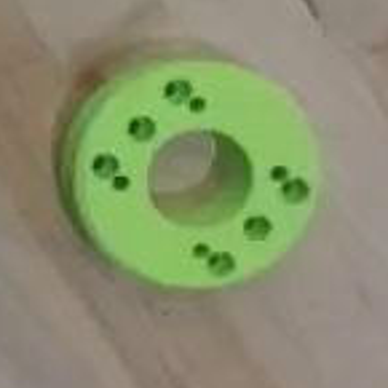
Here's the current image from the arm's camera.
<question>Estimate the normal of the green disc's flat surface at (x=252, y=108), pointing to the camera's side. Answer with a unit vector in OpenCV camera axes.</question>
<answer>(0.44, 0.28, -0.86)</answer>
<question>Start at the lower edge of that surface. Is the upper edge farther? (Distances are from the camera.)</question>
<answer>No</answer>
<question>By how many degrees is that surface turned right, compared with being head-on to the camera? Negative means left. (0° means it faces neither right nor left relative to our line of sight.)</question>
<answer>29</answer>
